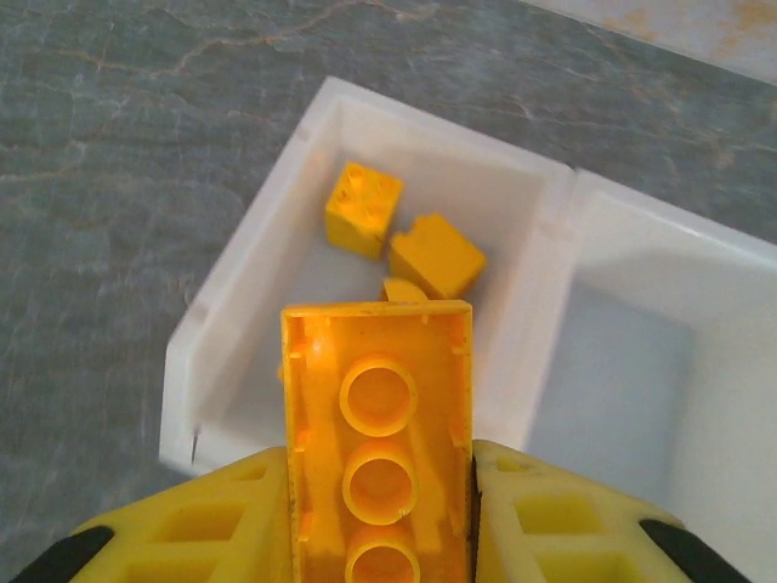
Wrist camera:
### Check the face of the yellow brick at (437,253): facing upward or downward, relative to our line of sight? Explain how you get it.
Normal (right, down, forward): [0.04, -0.42, -0.91]
Result: Up.

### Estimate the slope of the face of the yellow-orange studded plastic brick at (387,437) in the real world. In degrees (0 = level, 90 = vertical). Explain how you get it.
Normal (right, down, forward): [0.01, -0.01, -1.00]
Up: [0.09, -0.35, -0.93]
Result: 21°.

